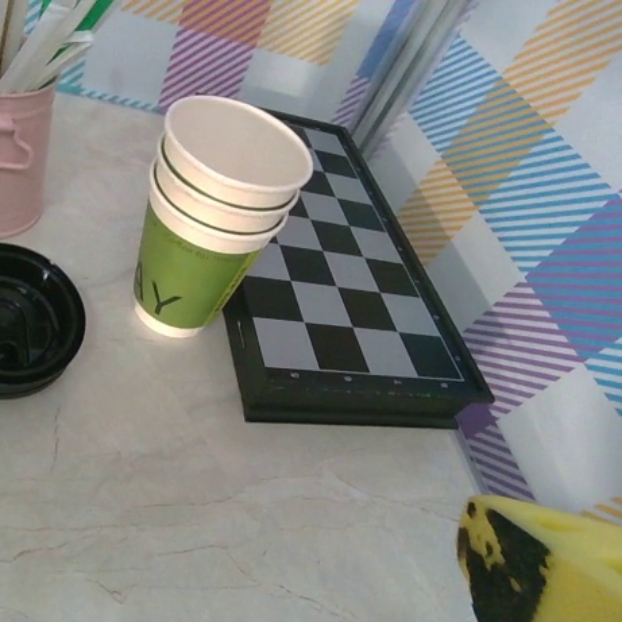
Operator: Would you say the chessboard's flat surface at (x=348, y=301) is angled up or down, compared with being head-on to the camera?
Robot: up
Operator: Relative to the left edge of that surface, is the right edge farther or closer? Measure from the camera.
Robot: farther
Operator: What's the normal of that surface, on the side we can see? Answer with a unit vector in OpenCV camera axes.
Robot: x=0.44, y=-0.64, z=-0.63
